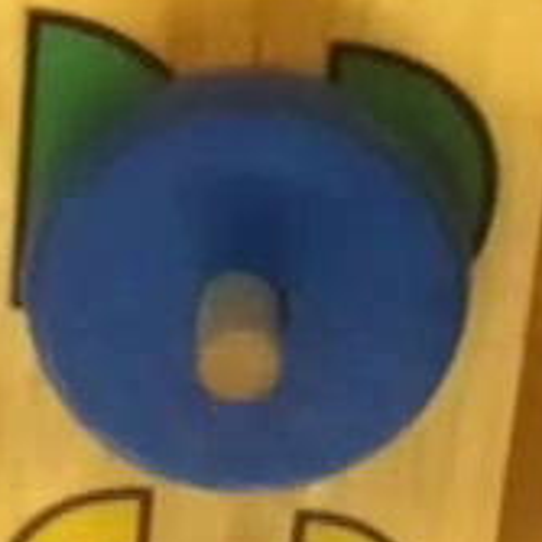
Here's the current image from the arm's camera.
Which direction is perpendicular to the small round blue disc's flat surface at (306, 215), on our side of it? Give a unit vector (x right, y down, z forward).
(0.02, 0.38, -0.93)
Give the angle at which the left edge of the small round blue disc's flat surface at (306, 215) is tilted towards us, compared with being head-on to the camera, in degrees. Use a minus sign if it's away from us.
2
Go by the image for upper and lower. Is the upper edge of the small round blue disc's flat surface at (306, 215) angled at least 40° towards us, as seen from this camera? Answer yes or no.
no
